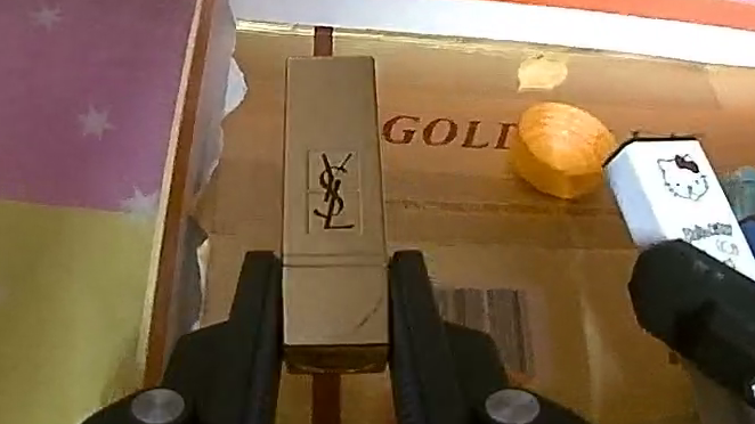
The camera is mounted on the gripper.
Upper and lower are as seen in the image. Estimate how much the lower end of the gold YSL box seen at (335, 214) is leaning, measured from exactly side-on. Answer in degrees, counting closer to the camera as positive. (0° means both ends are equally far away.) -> 28
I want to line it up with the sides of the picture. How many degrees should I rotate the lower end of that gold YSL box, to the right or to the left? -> 0 degrees
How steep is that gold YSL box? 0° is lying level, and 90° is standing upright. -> 6 degrees
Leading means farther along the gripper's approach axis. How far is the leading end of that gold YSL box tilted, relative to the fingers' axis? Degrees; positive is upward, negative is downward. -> 38
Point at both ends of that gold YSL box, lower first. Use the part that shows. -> (335, 372) and (335, 56)
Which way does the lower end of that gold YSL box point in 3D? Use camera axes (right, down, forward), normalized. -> (0.03, 0.90, -0.44)
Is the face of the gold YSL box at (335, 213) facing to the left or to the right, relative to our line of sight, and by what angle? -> 0 degrees
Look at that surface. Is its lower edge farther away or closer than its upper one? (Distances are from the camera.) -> closer
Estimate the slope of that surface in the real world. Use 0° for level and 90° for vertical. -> 9 degrees
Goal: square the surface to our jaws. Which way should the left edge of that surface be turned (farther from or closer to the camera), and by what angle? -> turn it 1 degree closer to the camera
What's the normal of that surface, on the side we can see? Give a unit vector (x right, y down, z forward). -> (0.05, -0.45, -0.89)
